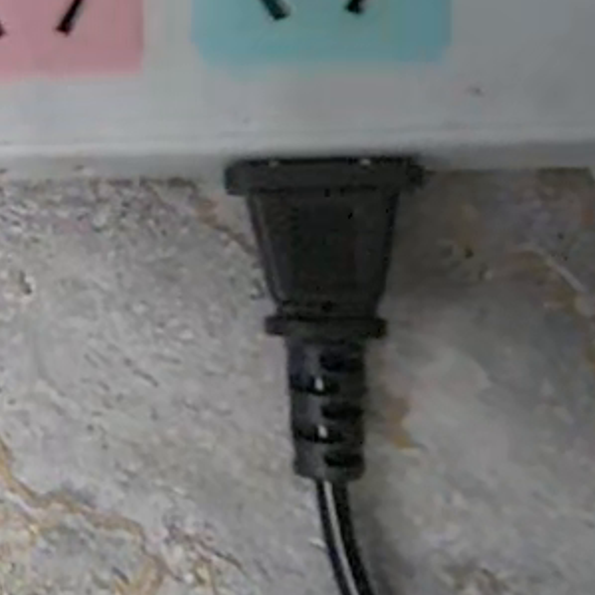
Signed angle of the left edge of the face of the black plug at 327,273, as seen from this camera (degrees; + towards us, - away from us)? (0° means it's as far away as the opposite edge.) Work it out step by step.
Normal (right, down, forward): x=0.03, y=0.22, z=-0.98
Result: 3
